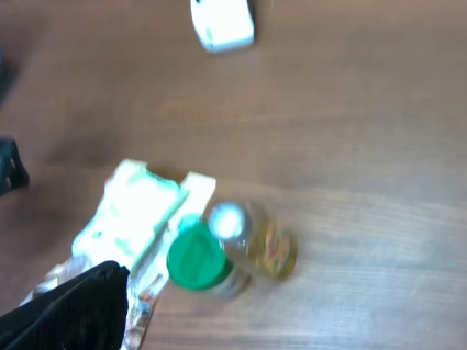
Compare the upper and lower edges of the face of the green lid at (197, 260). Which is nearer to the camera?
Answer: The lower edge.
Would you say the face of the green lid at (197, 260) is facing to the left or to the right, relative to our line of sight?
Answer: To the left.
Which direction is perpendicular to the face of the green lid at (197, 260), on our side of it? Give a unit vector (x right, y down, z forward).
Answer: x=-0.35, y=-0.40, z=-0.85
